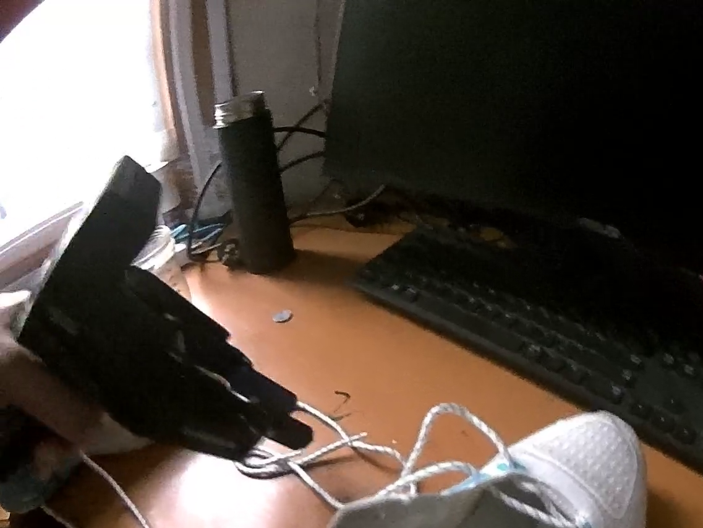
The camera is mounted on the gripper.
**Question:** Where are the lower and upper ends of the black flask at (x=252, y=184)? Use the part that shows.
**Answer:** (x=272, y=273) and (x=239, y=95)

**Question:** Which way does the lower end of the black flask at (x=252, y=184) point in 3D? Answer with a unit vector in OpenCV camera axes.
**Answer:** (0.13, 0.87, 0.48)

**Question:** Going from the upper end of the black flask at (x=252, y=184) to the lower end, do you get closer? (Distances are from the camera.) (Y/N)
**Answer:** N

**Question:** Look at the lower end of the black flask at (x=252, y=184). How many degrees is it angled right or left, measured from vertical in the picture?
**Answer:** 10° right.

